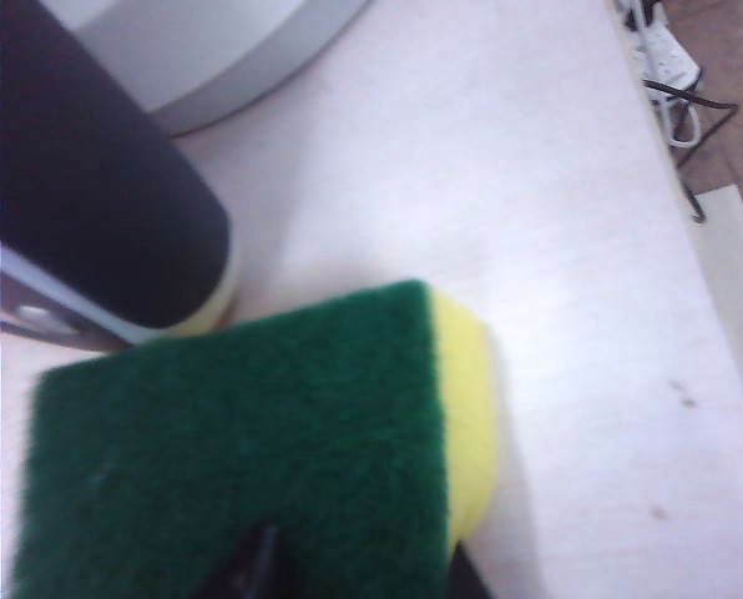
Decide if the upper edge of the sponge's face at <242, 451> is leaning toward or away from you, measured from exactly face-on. away from me
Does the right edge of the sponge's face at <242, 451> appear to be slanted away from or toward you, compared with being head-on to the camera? toward me
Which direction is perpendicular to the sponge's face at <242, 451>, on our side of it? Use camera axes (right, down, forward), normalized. [-0.44, -0.32, -0.84]
